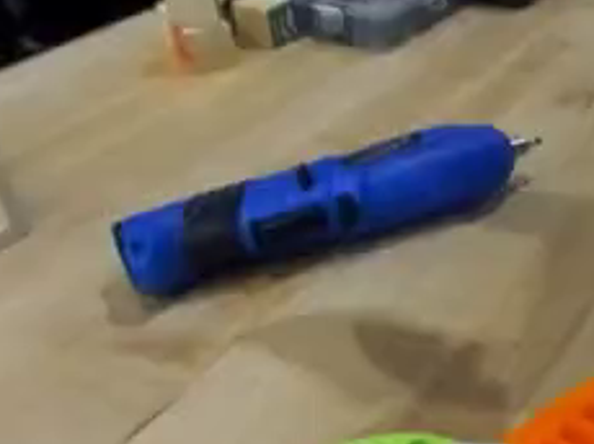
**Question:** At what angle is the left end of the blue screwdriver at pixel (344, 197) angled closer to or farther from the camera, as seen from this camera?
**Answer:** Closer by 15°.

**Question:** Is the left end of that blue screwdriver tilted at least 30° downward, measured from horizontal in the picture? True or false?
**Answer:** False.

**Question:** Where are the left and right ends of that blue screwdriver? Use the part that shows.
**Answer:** (123, 259) and (539, 143)

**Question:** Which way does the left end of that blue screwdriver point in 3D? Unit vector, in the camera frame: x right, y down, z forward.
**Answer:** (-0.93, 0.31, -0.20)

